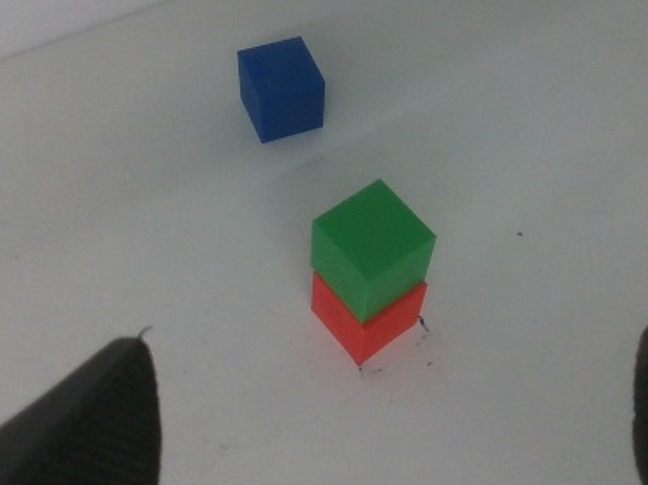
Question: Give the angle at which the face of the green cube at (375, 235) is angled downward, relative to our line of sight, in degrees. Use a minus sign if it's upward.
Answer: -29

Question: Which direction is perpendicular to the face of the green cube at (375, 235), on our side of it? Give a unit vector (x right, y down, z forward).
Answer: (0.00, -0.47, -0.88)

